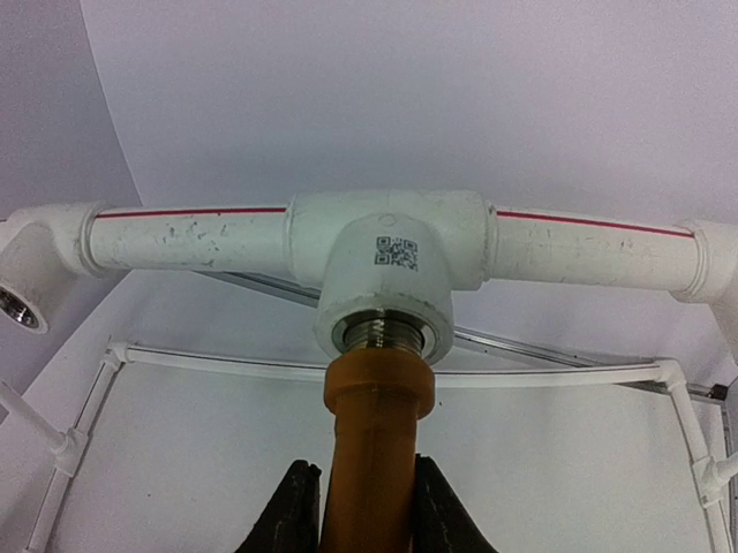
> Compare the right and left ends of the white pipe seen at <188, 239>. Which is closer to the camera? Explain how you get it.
Ends: right <287, 240>; left <89, 240>
Axis, left to right (right, down, forward): (1.00, 0.03, -0.07)
Result: The right end.
